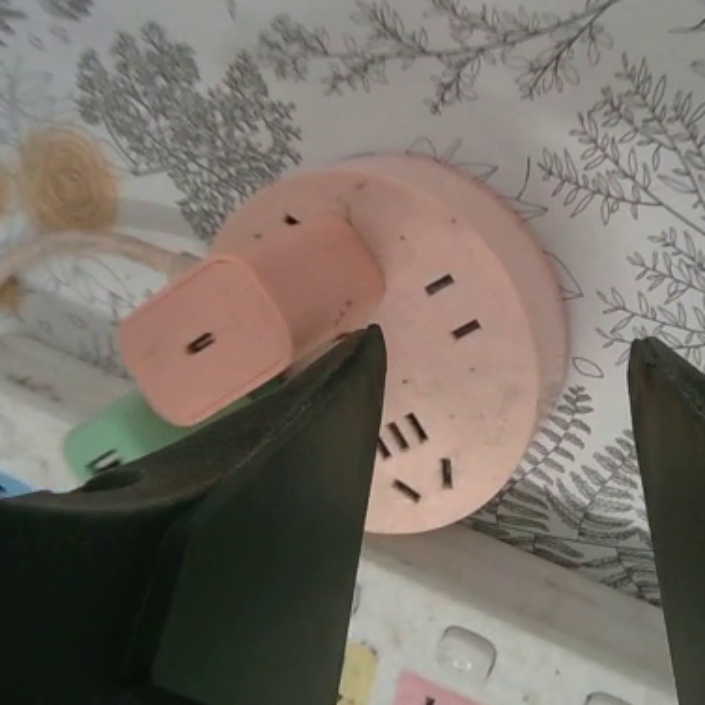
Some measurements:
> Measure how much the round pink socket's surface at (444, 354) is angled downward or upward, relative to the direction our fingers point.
36° upward.
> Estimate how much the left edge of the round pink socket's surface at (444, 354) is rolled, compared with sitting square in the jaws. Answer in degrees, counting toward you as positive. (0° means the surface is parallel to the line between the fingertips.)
-16
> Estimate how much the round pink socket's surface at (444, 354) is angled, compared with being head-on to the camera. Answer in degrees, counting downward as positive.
22
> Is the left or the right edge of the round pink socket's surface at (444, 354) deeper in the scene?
The left edge.
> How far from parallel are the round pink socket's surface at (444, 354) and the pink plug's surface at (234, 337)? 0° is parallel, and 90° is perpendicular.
2°.
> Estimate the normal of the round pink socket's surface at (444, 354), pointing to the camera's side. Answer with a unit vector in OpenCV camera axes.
x=-0.47, y=0.34, z=-0.81
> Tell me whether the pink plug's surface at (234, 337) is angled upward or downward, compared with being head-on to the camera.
Downward.
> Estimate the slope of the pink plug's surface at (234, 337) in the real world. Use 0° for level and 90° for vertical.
2°.
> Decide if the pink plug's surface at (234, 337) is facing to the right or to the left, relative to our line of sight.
To the left.
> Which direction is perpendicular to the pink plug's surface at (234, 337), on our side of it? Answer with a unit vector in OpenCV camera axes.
x=-0.46, y=0.31, z=-0.83
